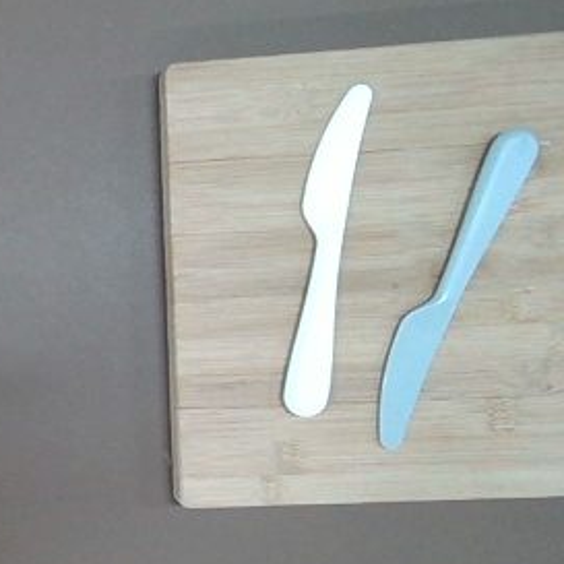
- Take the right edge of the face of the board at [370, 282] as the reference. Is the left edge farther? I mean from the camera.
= no
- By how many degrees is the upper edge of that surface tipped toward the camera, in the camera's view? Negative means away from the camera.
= -1
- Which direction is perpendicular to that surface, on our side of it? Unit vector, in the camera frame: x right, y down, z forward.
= [0.34, -0.02, -0.94]
